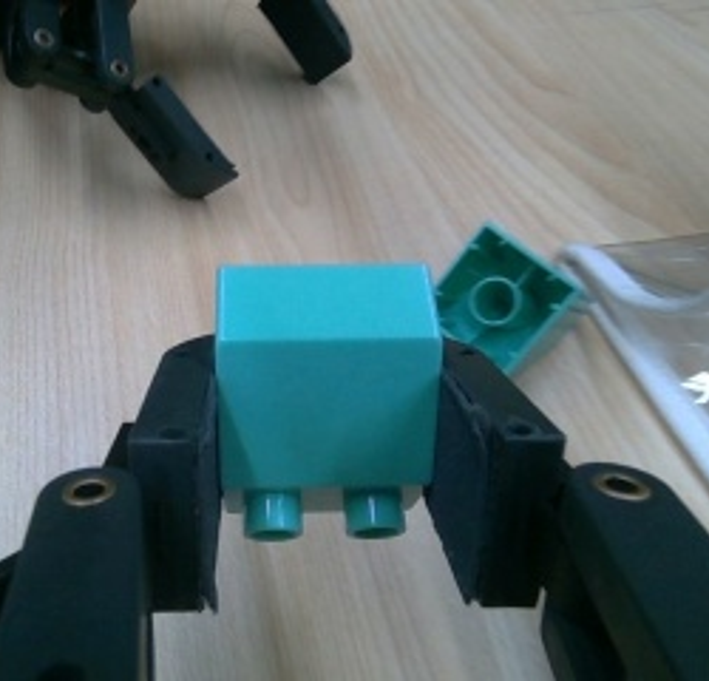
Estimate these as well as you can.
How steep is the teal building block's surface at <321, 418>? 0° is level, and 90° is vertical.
48 degrees
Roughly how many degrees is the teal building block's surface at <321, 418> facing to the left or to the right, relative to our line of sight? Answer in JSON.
{"direction": "right", "degrees": 5}
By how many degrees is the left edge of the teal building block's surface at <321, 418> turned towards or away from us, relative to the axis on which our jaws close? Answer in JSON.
{"direction": "none", "degrees": 0}
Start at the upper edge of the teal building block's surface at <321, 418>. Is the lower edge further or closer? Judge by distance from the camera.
Further
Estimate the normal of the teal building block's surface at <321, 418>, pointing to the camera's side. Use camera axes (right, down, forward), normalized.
[0.14, 0.19, -0.97]
